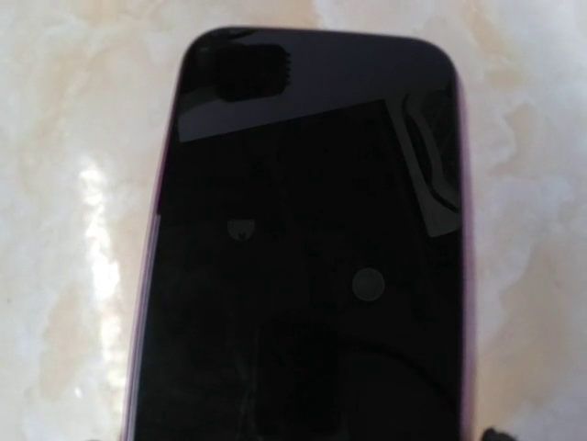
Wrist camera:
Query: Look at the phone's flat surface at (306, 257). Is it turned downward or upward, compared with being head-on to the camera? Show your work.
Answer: Normal (right, down, forward): [-0.05, -0.27, -0.96]
Result: up
